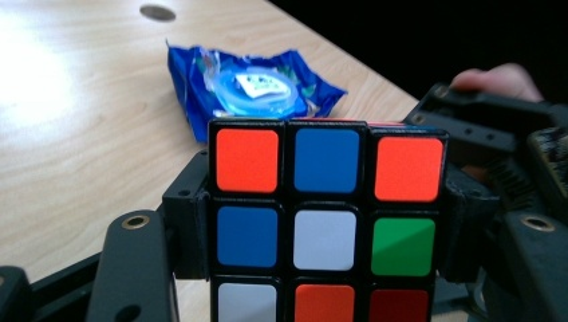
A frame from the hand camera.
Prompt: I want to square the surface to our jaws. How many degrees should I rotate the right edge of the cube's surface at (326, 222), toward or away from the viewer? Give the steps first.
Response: Normal (right, down, forward): [-0.06, 0.15, -0.99]
Line between the fingertips: [1.00, 0.01, 0.00]
Result: Turn it away from the viewer by 3°

